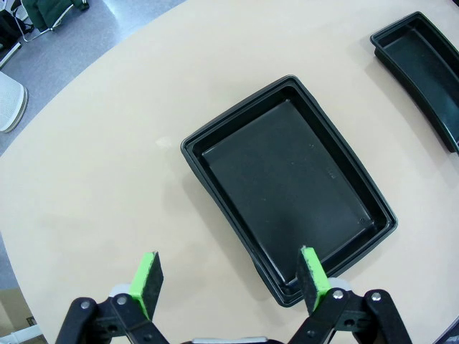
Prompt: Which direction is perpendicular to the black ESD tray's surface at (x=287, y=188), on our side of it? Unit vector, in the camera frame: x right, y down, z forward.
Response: x=-0.11, y=-0.17, z=-0.98

